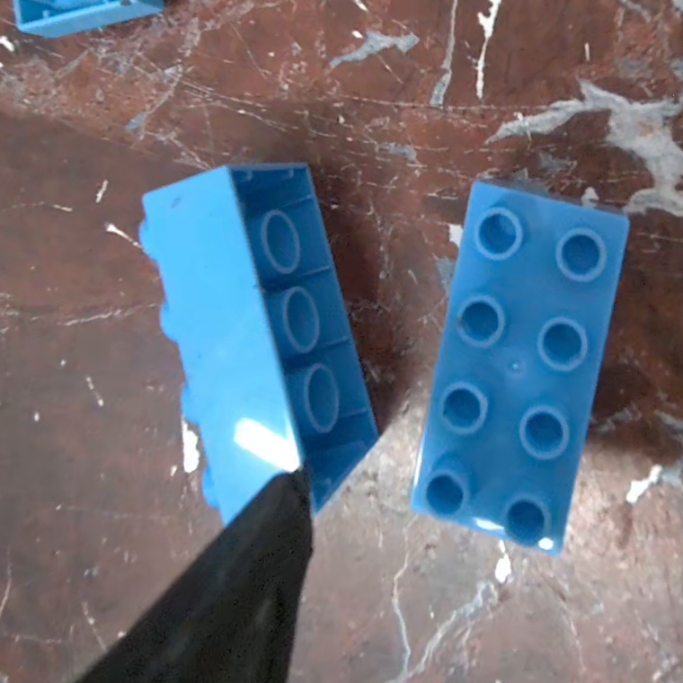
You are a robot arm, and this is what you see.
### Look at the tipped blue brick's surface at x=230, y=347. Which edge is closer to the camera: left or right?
right

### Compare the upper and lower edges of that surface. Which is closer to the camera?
upper

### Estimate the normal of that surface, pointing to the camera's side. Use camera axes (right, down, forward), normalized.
x=-0.40, y=0.25, z=-0.88

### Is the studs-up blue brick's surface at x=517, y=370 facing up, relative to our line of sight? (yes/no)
no

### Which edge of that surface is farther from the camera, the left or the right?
left

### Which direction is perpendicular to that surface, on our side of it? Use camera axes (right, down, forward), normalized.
x=-0.42, y=0.21, z=-0.88

